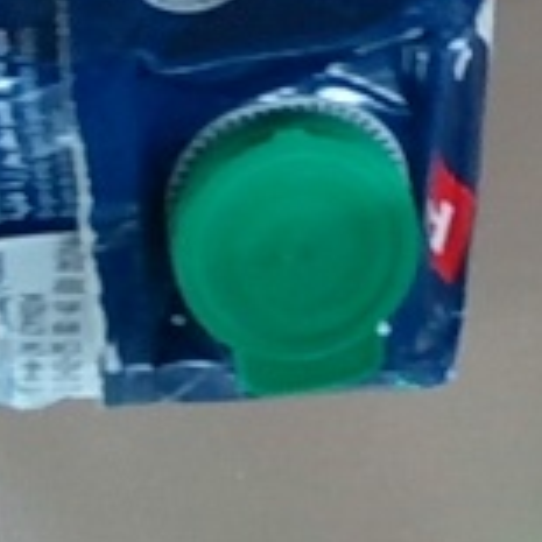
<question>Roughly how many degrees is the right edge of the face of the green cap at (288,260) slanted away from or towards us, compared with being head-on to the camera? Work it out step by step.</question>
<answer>Normal (right, down, forward): x=0.10, y=0.45, z=-0.89
Result: 7° away</answer>
